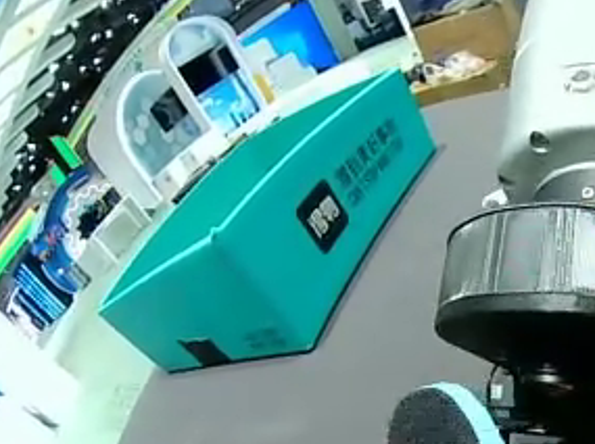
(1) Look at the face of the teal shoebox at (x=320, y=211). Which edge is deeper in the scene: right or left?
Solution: right
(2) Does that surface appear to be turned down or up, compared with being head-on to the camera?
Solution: up
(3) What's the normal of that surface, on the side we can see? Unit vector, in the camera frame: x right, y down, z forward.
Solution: (0.67, -0.21, -0.71)
